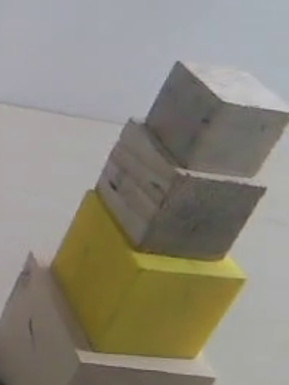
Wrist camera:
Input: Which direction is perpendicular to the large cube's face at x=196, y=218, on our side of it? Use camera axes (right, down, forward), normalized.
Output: [0.38, 0.60, -0.71]
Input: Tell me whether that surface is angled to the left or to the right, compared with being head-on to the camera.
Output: right
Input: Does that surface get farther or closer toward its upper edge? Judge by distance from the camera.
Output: closer
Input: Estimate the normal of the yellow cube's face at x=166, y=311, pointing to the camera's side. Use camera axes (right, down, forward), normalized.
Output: [0.40, 0.61, -0.68]
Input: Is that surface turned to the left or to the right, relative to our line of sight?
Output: right
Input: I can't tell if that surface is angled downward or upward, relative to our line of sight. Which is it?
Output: down
